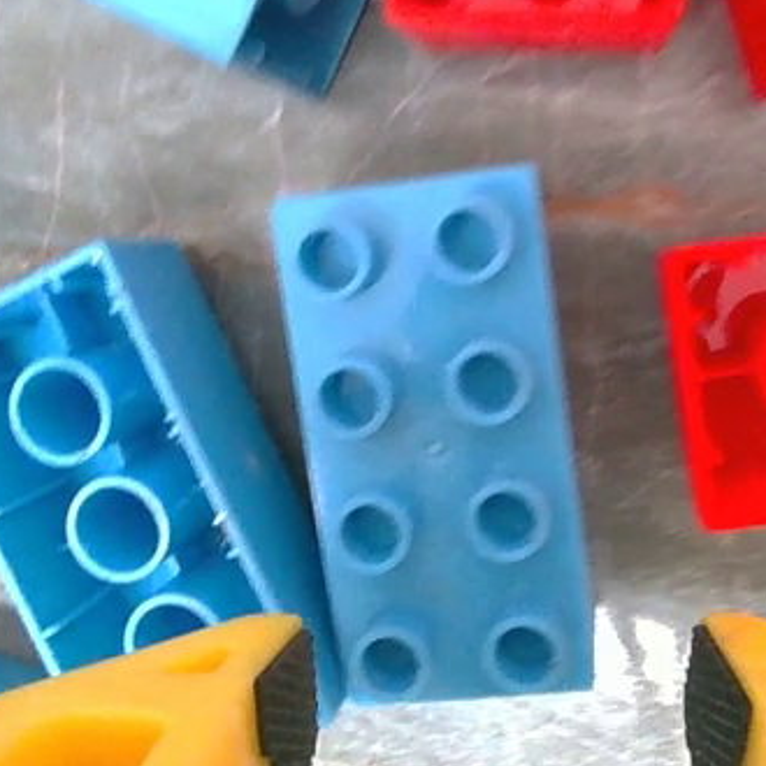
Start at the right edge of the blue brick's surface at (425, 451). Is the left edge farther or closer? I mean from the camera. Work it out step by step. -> Normal (right, down, forward): x=-0.21, y=0.20, z=-0.96
Result: farther
